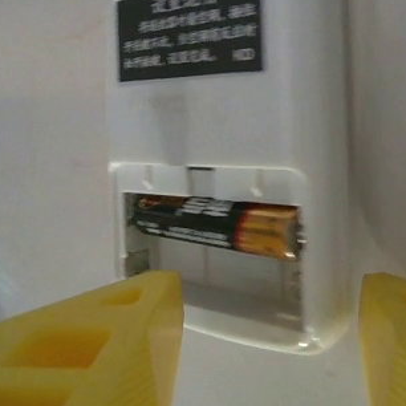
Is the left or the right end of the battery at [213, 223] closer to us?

Right.

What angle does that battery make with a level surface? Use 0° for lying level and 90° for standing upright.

1°.

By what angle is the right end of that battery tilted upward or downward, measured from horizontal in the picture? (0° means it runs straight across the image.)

7° down.

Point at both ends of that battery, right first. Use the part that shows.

[302, 234] and [122, 212]

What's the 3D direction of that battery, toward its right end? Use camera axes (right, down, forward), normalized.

x=0.74, y=0.08, z=-0.67

